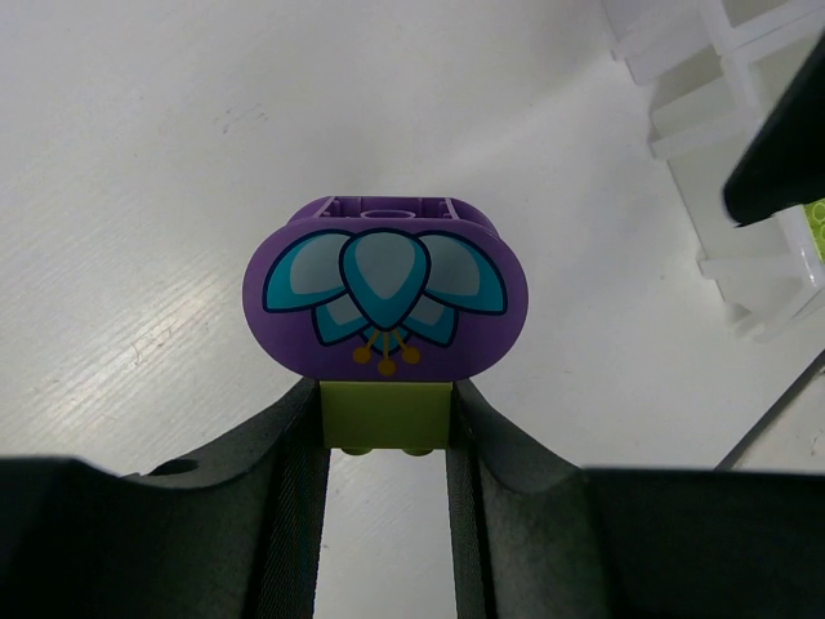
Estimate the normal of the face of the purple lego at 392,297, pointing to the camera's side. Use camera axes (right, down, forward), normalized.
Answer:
(0.00, 0.32, -0.95)
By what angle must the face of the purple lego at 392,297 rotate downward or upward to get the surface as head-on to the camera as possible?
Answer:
turn it 17° up
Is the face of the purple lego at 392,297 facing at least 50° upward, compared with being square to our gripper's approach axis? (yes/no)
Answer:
no
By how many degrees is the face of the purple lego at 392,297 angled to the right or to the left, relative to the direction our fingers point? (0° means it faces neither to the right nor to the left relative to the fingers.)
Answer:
1° right
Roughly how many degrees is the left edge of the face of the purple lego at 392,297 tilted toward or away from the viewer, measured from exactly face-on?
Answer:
2° away
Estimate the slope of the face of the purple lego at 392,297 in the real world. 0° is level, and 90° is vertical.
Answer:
21°
